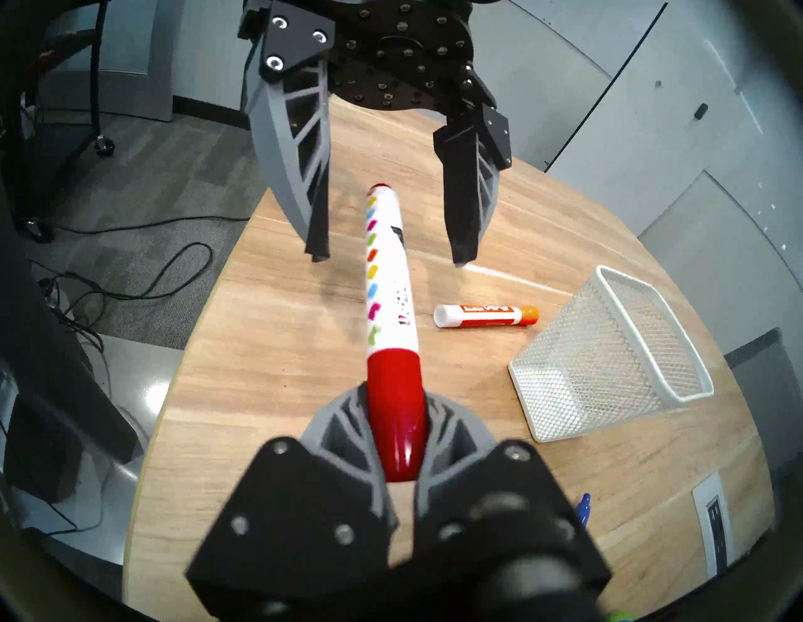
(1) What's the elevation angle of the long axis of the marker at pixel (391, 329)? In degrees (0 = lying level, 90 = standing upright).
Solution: 2°
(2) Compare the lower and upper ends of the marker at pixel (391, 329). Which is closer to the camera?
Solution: Lower
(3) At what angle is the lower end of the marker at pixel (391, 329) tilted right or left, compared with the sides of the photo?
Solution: Right by 3°
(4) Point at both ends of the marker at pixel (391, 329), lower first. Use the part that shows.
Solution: (401, 481) and (383, 183)
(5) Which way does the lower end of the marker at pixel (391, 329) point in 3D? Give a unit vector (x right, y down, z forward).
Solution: (0.07, 0.82, -0.58)
